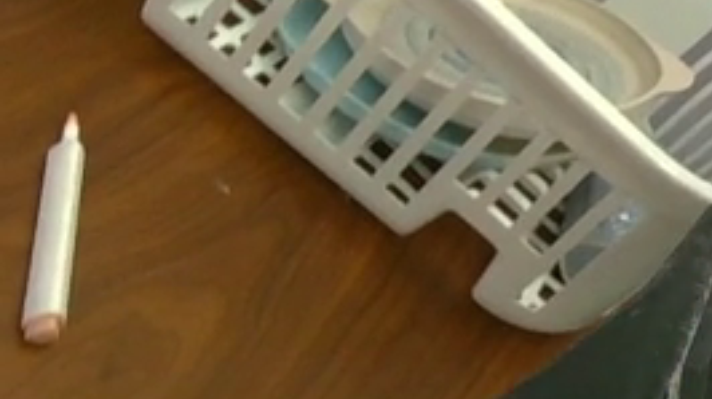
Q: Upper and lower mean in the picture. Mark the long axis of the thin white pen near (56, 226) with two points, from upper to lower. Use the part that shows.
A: (70, 113) and (42, 343)
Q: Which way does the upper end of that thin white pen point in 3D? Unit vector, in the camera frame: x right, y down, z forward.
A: [-0.09, -0.78, 0.62]
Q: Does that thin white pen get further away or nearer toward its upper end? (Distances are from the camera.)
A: further away
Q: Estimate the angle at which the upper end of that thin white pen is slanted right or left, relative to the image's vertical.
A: 7° right
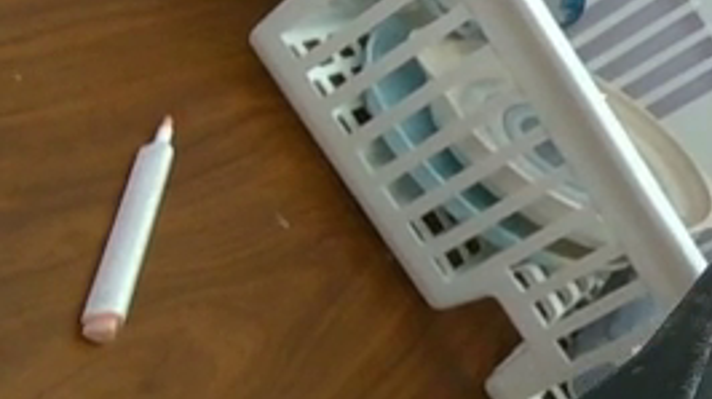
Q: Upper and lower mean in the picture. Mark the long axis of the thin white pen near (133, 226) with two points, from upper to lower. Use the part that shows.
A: (168, 116) and (97, 342)
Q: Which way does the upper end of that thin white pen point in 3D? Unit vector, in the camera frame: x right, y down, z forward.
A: [0.08, -0.75, 0.66]
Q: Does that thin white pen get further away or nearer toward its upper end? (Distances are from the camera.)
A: further away
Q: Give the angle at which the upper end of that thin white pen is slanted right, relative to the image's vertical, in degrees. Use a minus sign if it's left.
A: 17
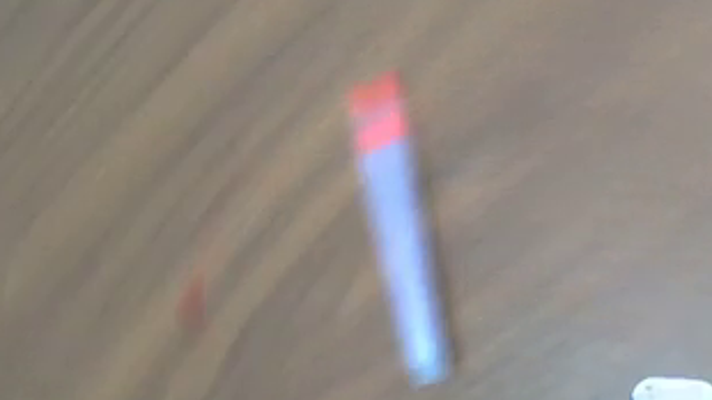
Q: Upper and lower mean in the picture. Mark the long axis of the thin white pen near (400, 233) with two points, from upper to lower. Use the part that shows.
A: (367, 74) and (432, 383)
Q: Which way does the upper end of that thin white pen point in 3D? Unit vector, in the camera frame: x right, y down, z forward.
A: [-0.16, -0.93, 0.33]
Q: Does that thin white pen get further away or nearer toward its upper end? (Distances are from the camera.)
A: further away
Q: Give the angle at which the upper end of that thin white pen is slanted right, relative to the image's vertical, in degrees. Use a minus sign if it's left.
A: -12
